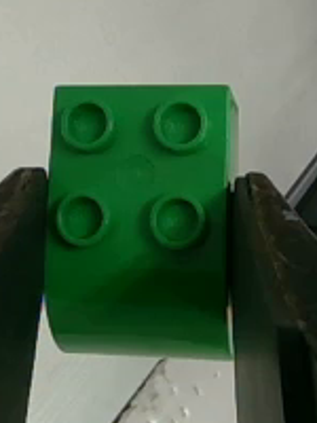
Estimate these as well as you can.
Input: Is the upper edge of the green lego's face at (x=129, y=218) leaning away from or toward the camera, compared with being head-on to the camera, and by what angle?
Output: away by 1 degree
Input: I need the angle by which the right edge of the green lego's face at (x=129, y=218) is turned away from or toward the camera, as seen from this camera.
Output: toward by 7 degrees
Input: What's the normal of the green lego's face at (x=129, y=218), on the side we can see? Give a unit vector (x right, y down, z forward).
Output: [-0.10, -0.03, -0.99]
